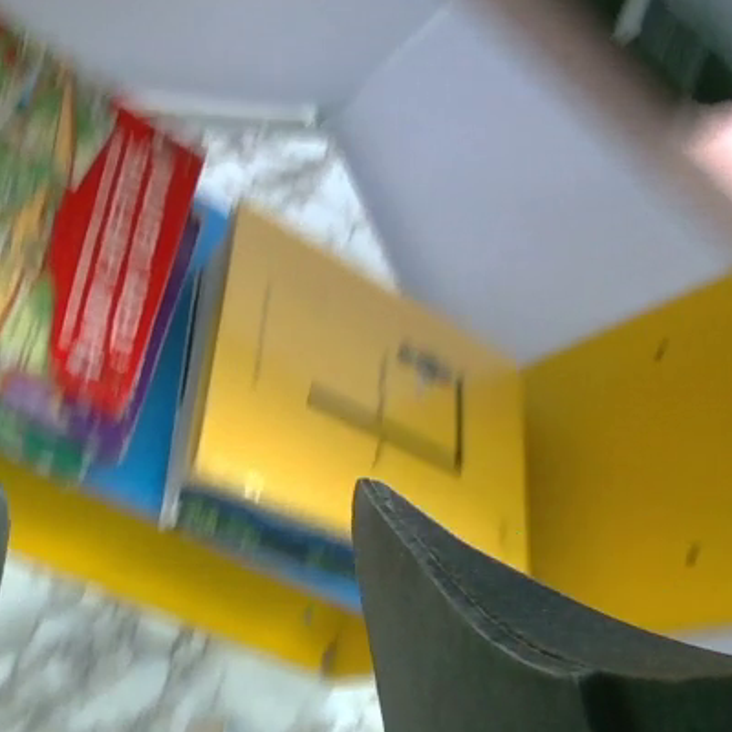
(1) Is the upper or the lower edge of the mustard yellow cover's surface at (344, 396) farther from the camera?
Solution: The upper edge.
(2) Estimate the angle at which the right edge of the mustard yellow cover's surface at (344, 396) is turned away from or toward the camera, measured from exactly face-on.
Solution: Away from the camera by 45°.
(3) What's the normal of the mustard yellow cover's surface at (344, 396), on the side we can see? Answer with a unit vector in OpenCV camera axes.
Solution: [0.69, -0.35, -0.63]
